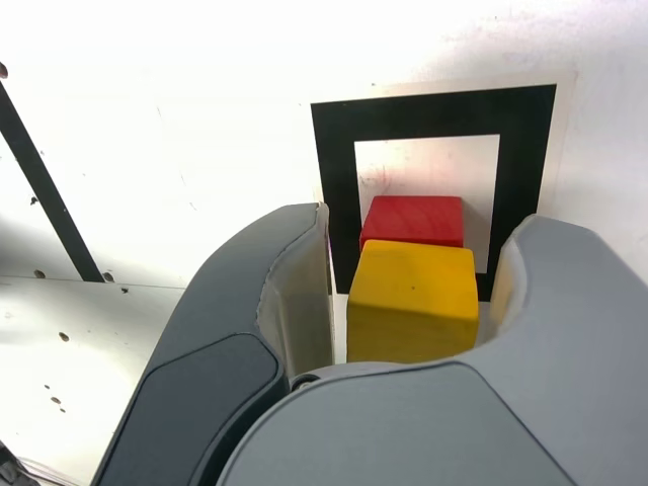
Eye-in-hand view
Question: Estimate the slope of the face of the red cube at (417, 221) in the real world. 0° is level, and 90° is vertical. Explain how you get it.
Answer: Normal (right, down, forward): [-0.11, -0.84, -0.54]
Up: [-0.24, 0.52, -0.82]
Result: 88°.

